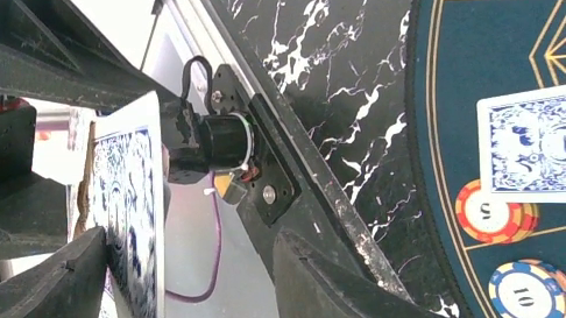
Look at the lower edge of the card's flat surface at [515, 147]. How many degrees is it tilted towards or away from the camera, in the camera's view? 3 degrees towards the camera
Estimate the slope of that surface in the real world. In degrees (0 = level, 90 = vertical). 7 degrees
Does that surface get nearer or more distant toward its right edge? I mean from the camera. Nearer
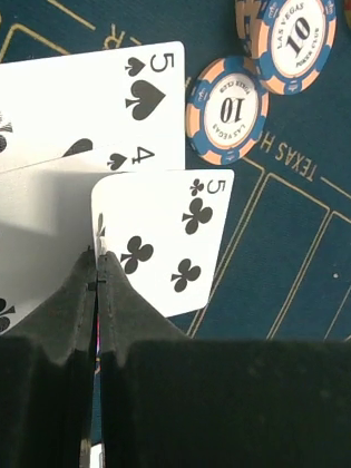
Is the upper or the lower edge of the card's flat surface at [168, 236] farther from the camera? The lower edge
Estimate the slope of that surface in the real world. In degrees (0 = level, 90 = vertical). 3 degrees
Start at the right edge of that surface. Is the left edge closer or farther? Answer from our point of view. Closer
